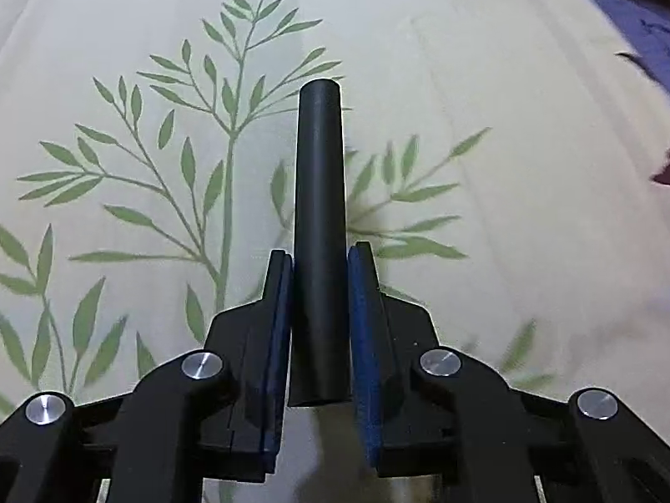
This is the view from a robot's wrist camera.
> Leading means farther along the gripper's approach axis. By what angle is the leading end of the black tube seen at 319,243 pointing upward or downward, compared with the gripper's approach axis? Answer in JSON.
{"direction": "up", "degrees": 34}
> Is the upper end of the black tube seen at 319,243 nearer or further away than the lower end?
further away
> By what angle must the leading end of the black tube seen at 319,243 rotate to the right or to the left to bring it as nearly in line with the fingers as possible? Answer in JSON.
{"turn": "none", "degrees": 0}
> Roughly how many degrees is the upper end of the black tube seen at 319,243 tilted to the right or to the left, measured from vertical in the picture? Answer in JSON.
{"direction": "left", "degrees": 1}
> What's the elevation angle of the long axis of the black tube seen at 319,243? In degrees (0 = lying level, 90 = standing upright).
1 degree
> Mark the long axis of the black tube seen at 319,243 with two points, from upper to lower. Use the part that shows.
318,79 and 321,405
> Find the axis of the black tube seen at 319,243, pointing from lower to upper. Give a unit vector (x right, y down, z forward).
(-0.03, -0.88, 0.47)
